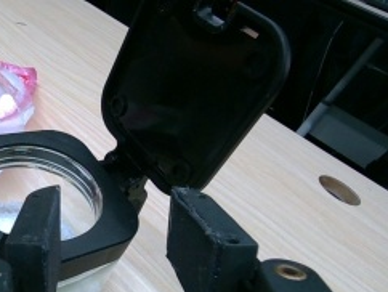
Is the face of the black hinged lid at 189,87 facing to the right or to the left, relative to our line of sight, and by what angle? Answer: 39° to the left.
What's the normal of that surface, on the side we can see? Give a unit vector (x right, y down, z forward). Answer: (-0.62, 0.01, -0.78)
